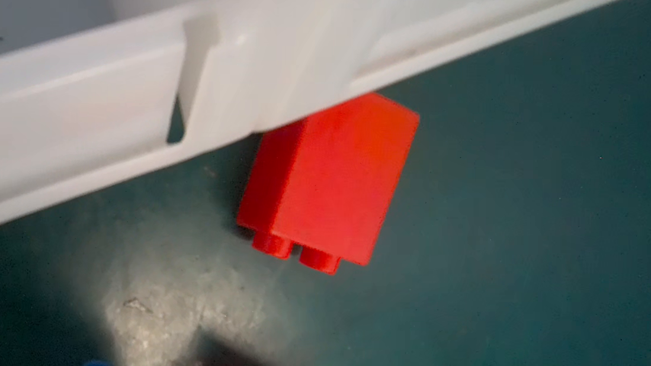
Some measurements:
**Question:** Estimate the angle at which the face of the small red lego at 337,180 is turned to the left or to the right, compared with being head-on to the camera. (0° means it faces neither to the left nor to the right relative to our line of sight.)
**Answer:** 43° right

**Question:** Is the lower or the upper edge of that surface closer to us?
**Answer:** upper

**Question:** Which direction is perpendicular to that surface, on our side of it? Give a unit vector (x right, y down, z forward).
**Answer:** x=0.65, y=0.15, z=-0.74

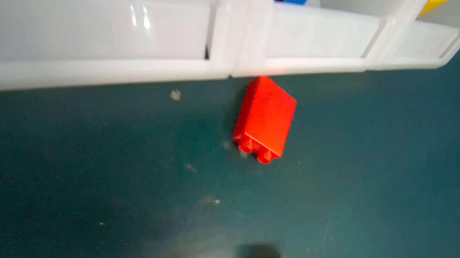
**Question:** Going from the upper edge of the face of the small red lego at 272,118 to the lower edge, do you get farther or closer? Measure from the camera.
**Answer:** closer

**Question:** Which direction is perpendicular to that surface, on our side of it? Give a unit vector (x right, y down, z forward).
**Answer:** x=0.46, y=-0.22, z=-0.86

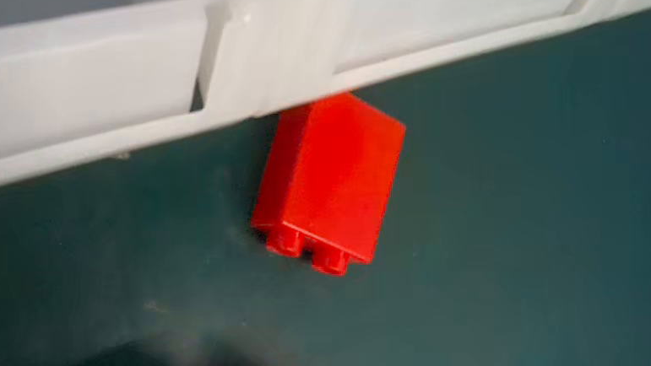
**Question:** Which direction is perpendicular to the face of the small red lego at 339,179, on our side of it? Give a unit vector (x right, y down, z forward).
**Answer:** x=0.58, y=-0.04, z=-0.81

